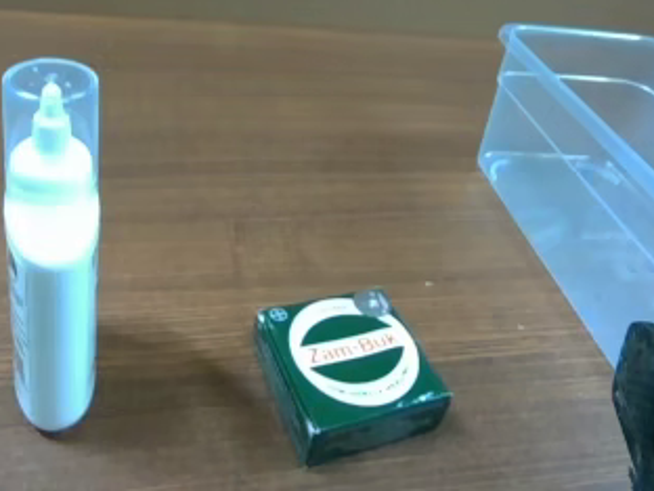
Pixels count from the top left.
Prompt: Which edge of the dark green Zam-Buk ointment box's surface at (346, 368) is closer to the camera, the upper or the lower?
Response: The lower edge

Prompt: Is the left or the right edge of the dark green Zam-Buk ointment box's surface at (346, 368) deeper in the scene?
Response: The right edge

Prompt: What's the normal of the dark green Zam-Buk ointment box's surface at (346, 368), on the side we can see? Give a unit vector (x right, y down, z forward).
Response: x=0.18, y=-0.70, z=-0.69

